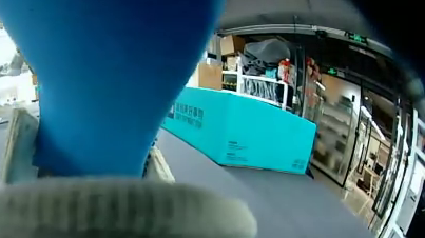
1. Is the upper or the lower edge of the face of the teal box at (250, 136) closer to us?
the upper edge
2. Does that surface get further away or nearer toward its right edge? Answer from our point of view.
further away
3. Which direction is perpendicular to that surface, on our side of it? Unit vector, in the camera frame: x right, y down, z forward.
x=0.50, y=0.20, z=-0.84
